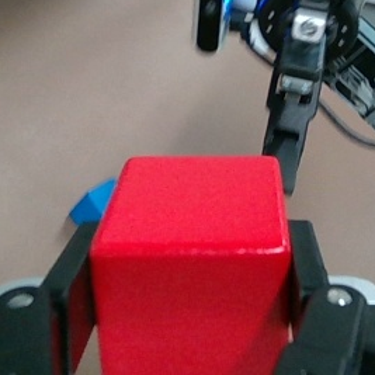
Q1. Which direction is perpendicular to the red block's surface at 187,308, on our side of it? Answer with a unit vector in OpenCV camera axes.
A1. [-0.07, 0.52, -0.85]

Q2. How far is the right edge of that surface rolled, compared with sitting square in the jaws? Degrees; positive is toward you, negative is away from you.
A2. 0

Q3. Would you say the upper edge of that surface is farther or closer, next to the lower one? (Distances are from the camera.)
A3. closer

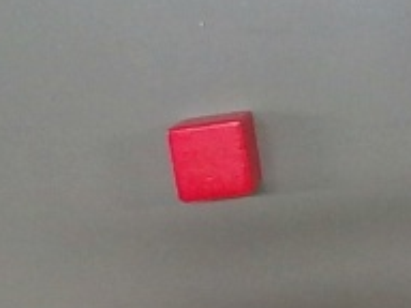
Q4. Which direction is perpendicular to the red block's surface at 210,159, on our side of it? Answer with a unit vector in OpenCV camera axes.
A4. [-0.19, 0.11, -0.98]

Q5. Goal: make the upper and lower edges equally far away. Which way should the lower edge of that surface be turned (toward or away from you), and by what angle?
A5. turn it toward me by 7 degrees

